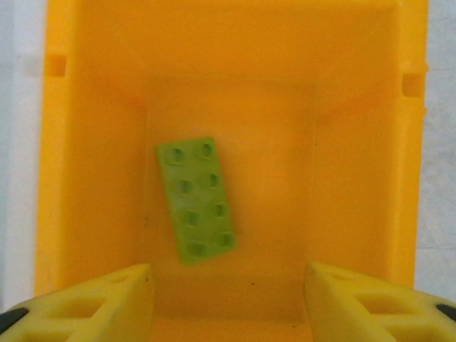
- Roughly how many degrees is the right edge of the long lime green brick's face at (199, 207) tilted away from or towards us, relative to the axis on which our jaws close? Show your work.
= Normal (right, down, forward): [0.07, -0.08, -0.99]
Line between the fingertips: [1.00, -0.01, 0.00]
Result: 4 deg away from us
